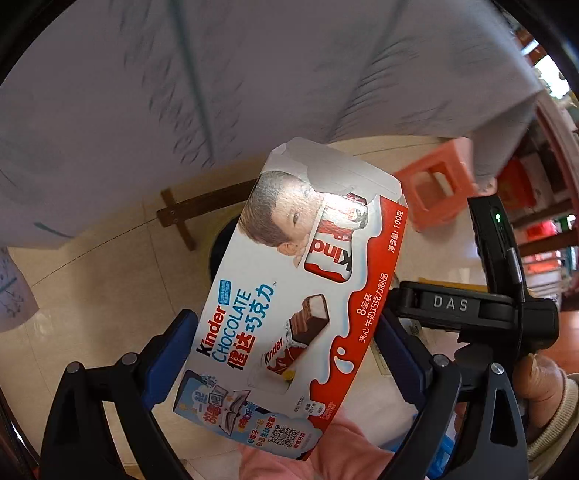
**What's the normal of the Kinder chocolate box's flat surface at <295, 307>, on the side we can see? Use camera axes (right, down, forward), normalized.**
x=0.03, y=-0.22, z=-0.98

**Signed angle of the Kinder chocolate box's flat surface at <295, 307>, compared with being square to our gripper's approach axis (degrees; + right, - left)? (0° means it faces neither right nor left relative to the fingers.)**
-1

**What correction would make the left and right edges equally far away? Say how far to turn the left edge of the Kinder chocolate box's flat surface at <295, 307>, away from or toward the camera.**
turn it 3 degrees away from the camera

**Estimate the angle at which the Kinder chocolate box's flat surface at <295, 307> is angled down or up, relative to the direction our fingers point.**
25 degrees up

